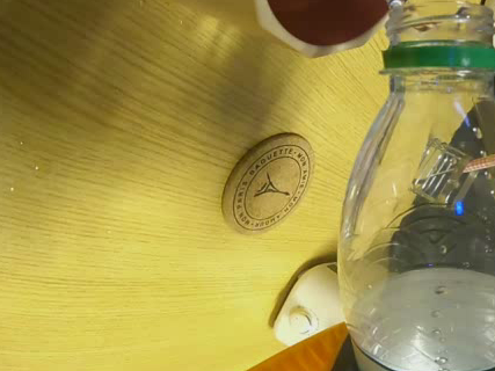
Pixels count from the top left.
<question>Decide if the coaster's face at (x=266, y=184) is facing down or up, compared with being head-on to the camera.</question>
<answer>down</answer>
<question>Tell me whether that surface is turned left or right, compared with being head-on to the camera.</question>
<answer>right</answer>
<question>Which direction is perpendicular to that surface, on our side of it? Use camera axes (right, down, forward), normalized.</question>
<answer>x=0.61, y=0.42, z=-0.67</answer>
